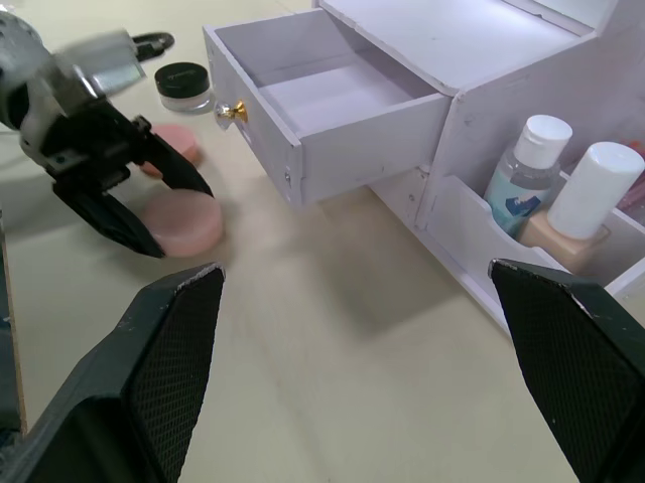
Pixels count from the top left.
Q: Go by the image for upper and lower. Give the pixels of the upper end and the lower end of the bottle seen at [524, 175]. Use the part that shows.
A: [555, 117] and [495, 228]
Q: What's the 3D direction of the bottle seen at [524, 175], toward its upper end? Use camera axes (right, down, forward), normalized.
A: [0.11, -0.72, -0.68]
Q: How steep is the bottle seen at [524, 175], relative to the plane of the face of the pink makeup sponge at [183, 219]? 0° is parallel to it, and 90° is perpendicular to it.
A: 79 deg
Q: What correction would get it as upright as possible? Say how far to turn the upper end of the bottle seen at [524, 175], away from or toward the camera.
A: turn it 8 deg toward the camera
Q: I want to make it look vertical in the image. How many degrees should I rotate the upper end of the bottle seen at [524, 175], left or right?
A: turn it 29 deg left
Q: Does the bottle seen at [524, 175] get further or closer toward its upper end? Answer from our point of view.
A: closer
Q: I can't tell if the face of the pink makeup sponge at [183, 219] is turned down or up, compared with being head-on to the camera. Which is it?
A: up
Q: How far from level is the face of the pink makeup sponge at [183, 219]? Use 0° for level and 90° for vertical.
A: 8 deg
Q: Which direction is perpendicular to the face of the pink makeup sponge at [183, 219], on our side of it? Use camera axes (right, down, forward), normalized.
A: [0.15, -0.58, -0.80]
